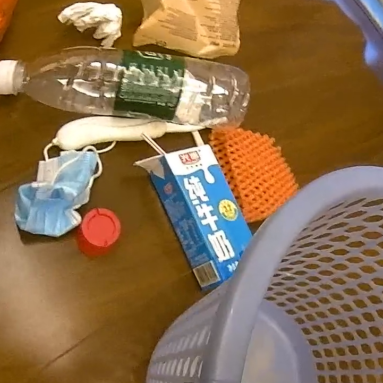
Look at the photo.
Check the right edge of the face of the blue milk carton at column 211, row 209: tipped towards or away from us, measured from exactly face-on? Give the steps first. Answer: Normal (right, down, forward): [0.40, -0.40, -0.82]
Result: Away from us
